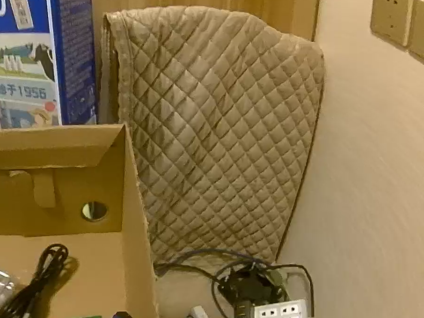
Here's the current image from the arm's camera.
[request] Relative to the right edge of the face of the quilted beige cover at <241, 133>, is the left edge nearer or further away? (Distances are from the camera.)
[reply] Nearer
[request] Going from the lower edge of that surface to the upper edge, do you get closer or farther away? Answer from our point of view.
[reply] Closer
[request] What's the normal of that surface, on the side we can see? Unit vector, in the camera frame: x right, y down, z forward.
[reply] x=0.38, y=0.44, z=-0.81
